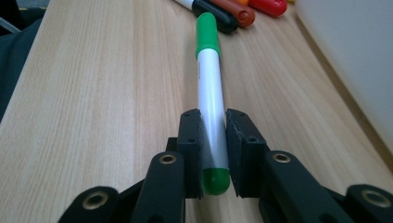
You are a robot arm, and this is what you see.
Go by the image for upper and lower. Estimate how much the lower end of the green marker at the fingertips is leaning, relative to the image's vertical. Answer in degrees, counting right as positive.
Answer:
4
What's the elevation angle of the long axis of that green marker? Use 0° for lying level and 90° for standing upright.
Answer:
0 degrees
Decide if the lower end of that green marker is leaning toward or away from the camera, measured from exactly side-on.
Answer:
toward
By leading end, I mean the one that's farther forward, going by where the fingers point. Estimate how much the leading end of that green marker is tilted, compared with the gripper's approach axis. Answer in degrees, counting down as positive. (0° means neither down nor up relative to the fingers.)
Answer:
-40
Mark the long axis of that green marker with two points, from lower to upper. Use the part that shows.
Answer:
column 217, row 194 and column 204, row 13
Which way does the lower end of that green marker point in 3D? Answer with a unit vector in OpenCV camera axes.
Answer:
[0.02, 0.85, -0.53]
